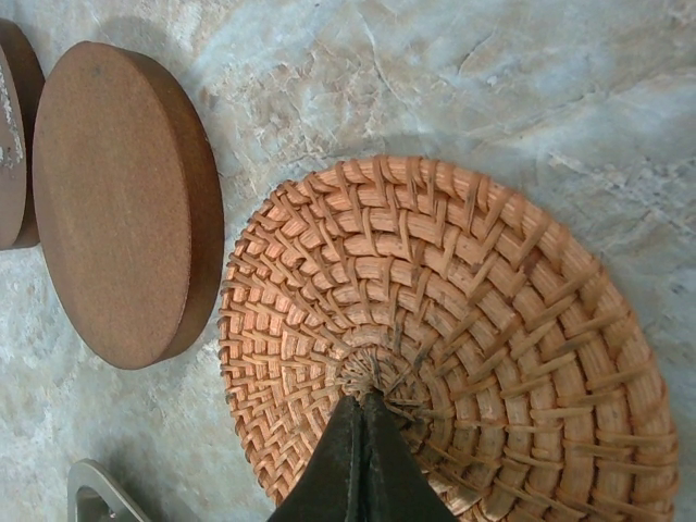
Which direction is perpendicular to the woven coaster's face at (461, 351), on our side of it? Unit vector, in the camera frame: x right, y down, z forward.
[-0.59, 0.11, -0.80]
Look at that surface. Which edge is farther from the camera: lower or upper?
Lower
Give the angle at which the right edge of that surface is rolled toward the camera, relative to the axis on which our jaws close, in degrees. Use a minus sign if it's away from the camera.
35
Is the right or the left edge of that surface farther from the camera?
Left
